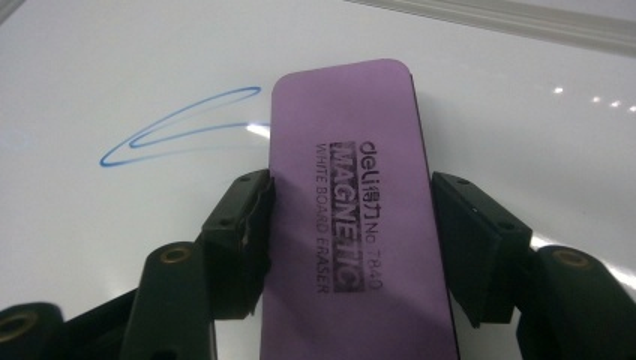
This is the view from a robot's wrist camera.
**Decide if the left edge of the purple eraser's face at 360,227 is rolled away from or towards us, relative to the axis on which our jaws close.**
Away from us

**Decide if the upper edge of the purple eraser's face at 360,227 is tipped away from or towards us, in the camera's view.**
Away from us

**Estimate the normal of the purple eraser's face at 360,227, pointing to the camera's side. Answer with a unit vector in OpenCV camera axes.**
[-0.17, -0.34, -0.93]

